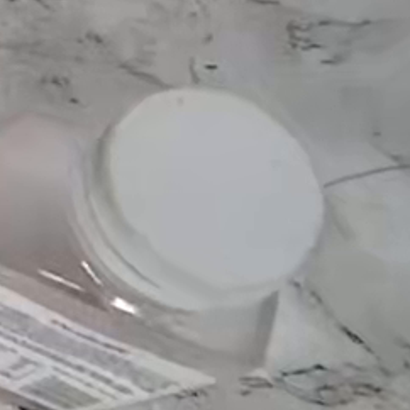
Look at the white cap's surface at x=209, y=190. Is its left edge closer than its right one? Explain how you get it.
Normal (right, down, forward): (0.34, -0.26, -0.91)
Result: Yes.
